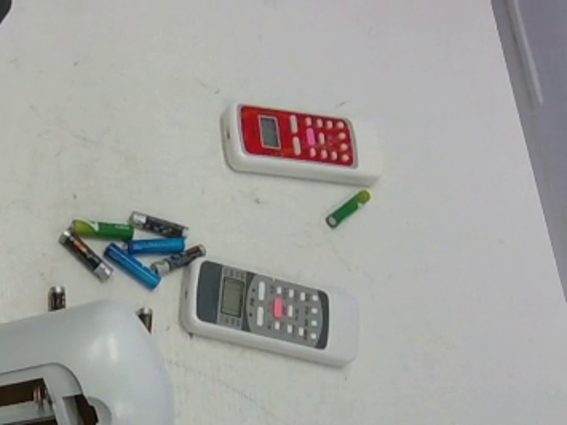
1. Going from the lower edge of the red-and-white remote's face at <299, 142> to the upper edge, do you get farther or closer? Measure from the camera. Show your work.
Normal (right, down, forward): (0.52, -0.43, -0.74)
Result: Farther
